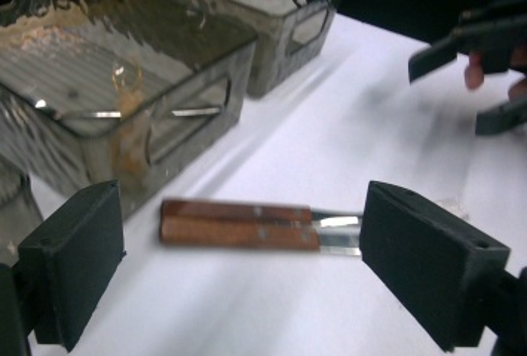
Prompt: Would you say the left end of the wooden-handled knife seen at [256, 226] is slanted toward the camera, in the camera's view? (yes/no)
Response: yes

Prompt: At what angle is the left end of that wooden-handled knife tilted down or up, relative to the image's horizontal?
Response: up by 4°

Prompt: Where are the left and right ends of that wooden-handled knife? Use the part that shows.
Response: [160, 219] and [361, 234]

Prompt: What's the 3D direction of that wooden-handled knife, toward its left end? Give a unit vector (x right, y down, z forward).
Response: (-0.95, -0.10, -0.31)

